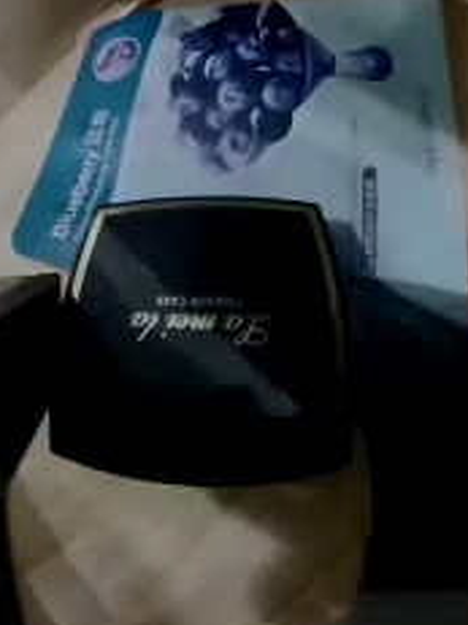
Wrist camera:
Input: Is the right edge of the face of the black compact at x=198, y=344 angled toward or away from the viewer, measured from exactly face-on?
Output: Toward the viewer.
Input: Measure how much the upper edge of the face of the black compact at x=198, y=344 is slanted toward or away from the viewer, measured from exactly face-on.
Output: Away from the viewer by 2 degrees.
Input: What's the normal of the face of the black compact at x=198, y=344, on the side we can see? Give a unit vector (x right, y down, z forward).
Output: (-0.07, -0.11, -0.99)
